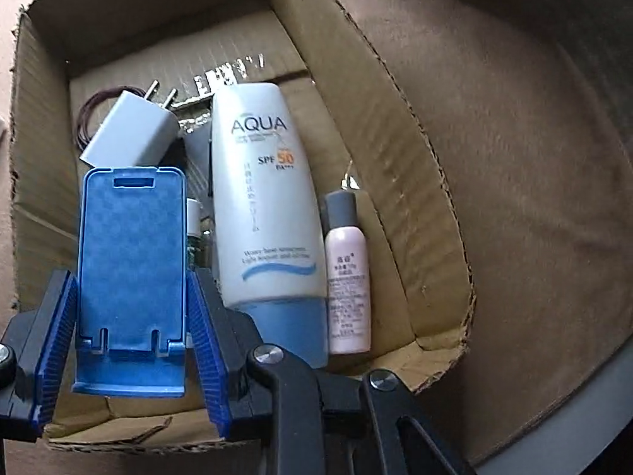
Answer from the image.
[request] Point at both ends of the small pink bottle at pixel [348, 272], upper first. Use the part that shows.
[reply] [339, 190] and [351, 355]
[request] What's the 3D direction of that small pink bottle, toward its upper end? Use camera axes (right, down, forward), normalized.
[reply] [-0.09, -0.94, 0.31]
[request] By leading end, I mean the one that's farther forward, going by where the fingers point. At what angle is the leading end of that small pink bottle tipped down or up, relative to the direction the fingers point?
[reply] Up by 48 degrees.
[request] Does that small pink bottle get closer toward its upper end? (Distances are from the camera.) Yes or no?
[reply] No.
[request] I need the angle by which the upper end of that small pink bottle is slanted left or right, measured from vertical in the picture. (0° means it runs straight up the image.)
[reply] Left by 4 degrees.
